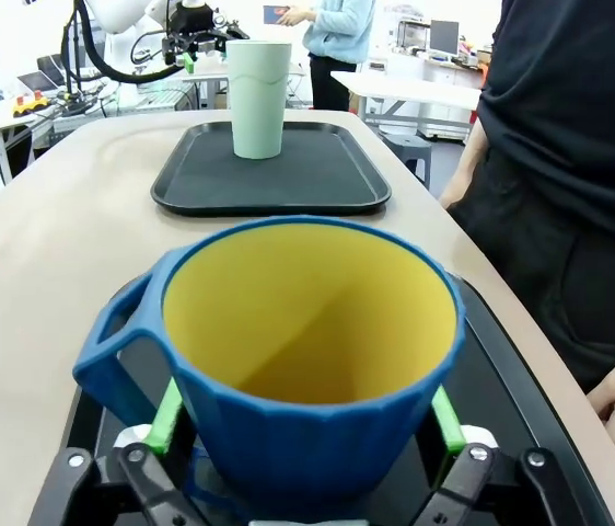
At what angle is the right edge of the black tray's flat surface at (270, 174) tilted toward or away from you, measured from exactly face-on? Away by 1 deg
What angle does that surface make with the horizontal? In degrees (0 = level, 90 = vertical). 0 deg
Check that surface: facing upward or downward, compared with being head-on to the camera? Up
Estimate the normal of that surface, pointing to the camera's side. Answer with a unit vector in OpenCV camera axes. x=0.05, y=-0.83, z=-0.56
